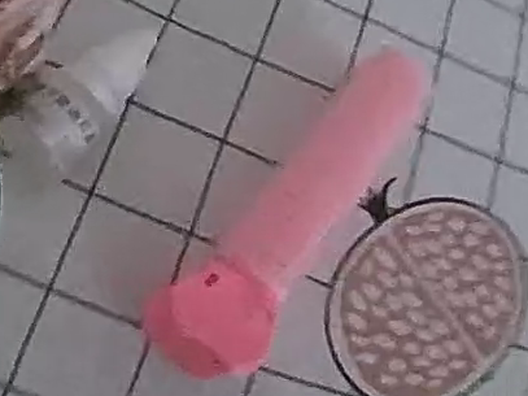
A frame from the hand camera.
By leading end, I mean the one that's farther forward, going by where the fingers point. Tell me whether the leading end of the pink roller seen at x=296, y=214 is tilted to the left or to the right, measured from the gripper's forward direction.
right
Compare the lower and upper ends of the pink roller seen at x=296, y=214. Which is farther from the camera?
upper
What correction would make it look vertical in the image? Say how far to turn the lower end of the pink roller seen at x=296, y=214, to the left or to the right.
turn it 37° right
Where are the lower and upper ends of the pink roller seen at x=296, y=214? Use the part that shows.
x=177, y=366 and x=408, y=57
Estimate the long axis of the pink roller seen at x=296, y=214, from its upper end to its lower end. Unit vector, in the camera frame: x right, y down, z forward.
(-0.55, 0.71, -0.43)
